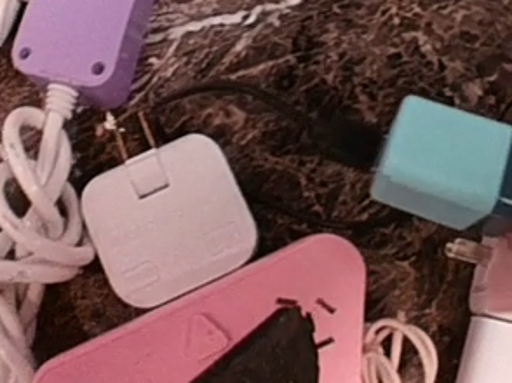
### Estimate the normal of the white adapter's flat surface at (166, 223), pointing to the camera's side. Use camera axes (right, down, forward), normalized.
(-0.12, -0.17, -0.98)

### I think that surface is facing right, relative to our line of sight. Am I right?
Nope

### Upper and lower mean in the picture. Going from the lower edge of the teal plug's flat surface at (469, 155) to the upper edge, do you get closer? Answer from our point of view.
Nope

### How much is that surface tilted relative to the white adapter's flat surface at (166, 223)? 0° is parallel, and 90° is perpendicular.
2 degrees

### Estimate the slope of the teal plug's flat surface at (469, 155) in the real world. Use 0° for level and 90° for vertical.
3 degrees

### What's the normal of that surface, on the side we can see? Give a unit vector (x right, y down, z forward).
(-0.12, -0.21, -0.97)

